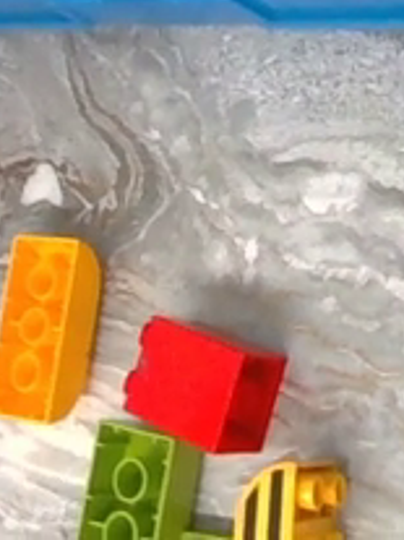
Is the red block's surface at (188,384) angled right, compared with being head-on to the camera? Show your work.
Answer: Normal (right, down, forward): [-0.49, -0.12, -0.86]
Result: No.
